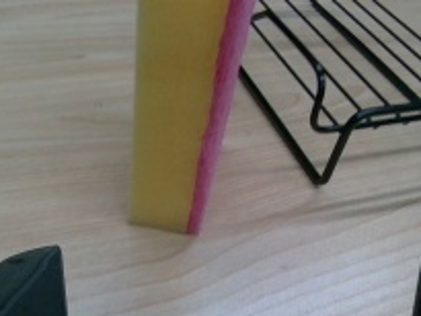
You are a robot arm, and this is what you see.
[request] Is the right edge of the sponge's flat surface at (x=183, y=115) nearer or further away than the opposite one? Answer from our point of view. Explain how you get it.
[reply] Normal (right, down, forward): [-0.14, 0.64, -0.76]
Result: nearer
